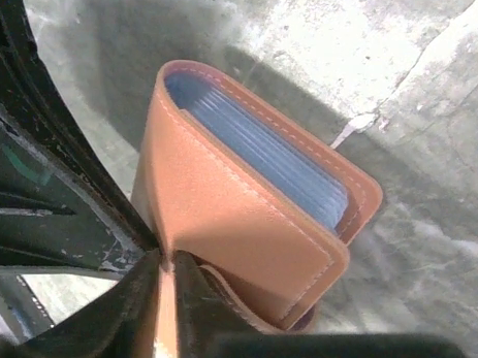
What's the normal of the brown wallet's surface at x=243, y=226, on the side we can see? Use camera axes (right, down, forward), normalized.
(-0.58, 0.32, -0.75)

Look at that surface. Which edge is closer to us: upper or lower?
The upper edge

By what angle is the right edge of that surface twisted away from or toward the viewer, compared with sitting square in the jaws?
Toward the viewer by 42 deg

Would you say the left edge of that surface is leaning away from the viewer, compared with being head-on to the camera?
Yes

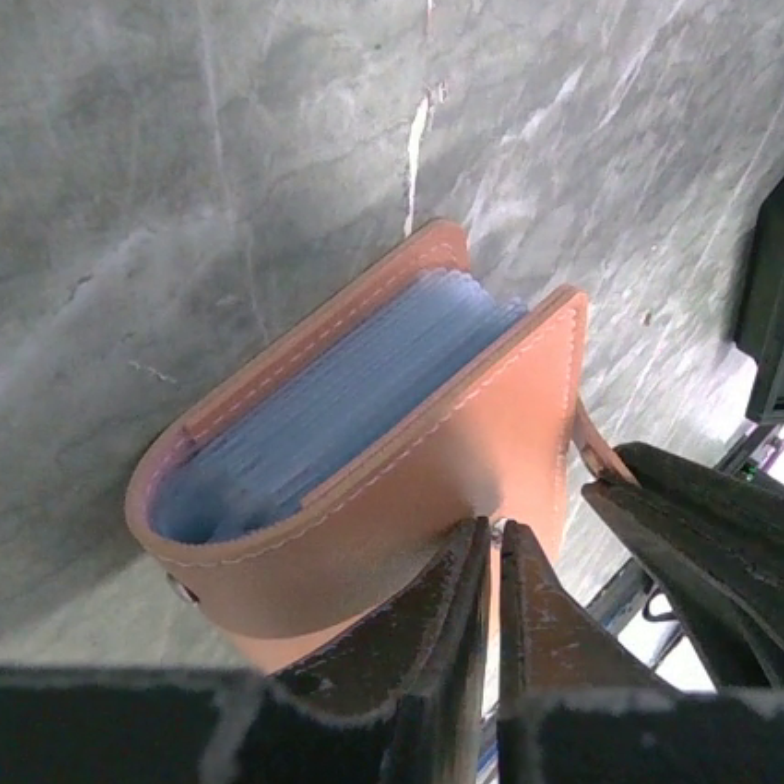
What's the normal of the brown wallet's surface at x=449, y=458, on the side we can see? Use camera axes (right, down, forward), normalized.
(0.67, 0.48, -0.57)

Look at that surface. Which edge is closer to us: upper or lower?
The upper edge

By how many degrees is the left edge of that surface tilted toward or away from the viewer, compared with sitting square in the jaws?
Toward the viewer by 49 deg

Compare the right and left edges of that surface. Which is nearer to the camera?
The left edge

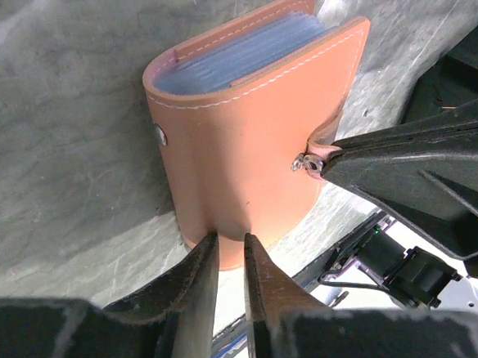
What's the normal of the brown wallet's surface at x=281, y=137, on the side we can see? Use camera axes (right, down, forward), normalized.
(0.63, 0.59, -0.51)

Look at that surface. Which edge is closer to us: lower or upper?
The upper edge

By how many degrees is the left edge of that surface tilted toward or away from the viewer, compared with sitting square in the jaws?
Toward the viewer by 40 deg

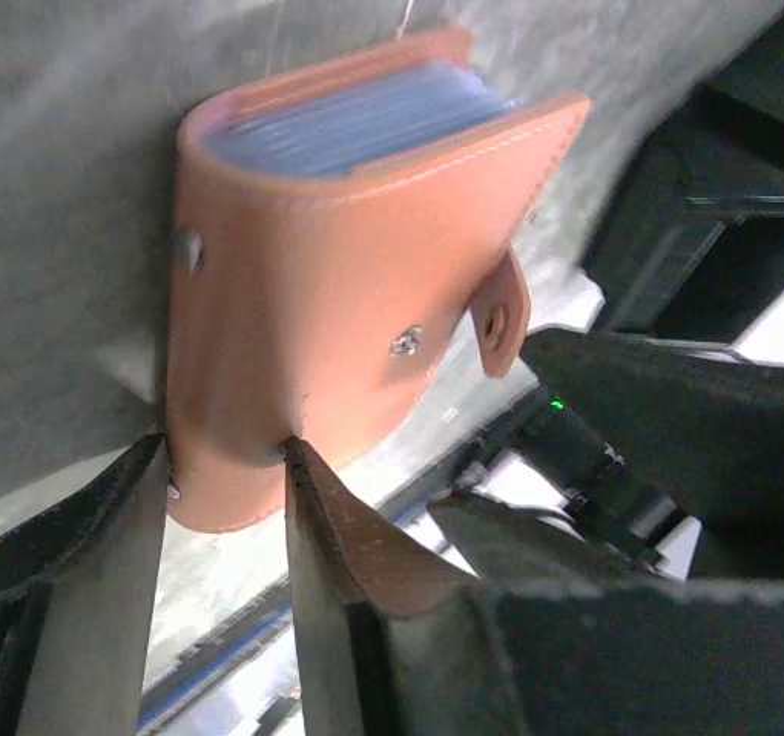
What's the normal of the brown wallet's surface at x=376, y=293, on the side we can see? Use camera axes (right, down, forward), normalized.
(0.63, 0.70, -0.35)

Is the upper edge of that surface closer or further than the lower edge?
Closer

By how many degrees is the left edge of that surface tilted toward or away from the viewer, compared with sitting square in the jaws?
Toward the viewer by 33 deg

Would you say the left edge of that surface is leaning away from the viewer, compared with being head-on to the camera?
No

